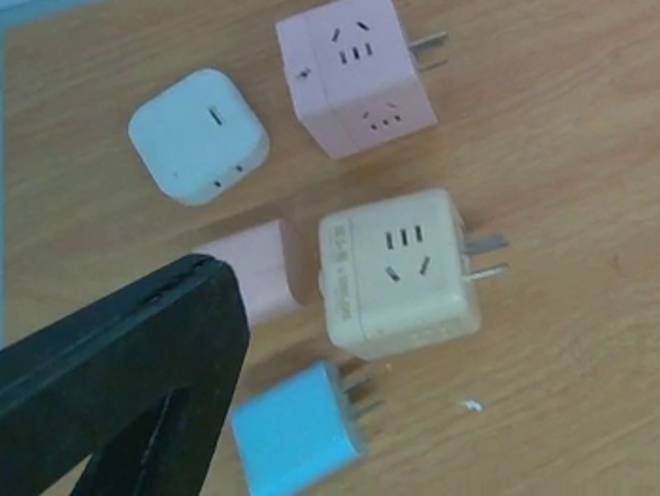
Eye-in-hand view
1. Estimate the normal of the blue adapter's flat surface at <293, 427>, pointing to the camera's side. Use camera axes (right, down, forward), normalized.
(-0.33, -0.27, -0.91)
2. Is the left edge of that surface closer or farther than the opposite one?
farther
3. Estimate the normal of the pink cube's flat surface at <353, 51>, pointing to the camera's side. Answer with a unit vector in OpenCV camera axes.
(-0.31, -0.25, -0.91)
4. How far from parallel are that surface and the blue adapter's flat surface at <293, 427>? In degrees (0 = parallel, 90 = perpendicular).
1 degree
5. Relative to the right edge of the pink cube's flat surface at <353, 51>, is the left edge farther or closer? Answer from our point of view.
farther
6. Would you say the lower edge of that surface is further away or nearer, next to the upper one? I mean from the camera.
nearer
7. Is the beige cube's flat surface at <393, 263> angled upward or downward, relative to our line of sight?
up
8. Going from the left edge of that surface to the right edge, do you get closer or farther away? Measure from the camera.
closer
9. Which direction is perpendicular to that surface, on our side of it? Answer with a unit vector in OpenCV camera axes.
(-0.31, -0.26, -0.92)
